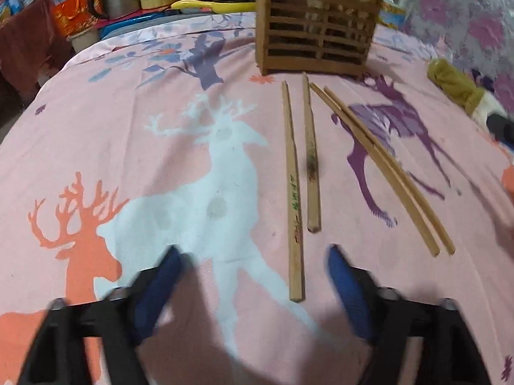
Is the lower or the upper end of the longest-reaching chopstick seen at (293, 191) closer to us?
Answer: lower
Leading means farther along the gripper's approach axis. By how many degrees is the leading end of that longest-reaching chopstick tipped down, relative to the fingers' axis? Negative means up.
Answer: -40
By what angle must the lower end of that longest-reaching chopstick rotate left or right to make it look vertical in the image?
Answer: turn it 3 deg left
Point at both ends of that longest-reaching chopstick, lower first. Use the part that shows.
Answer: (296, 302) and (284, 81)
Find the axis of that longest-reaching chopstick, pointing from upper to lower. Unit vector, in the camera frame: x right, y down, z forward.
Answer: (-0.05, 0.83, -0.56)
